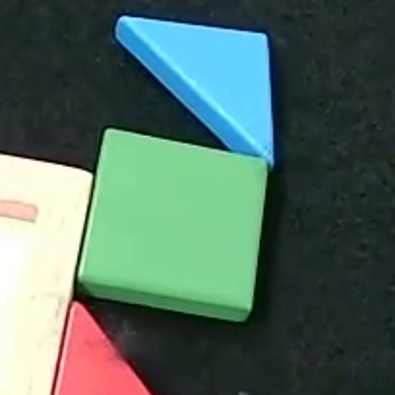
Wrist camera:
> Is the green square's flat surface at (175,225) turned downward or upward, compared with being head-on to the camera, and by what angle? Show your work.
Normal (right, down, forward): [0.12, -0.47, -0.87]
Result: 26 degrees up
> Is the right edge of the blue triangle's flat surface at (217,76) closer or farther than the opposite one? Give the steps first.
Normal (right, down, forward): [0.16, -0.44, -0.88]
Result: Farther
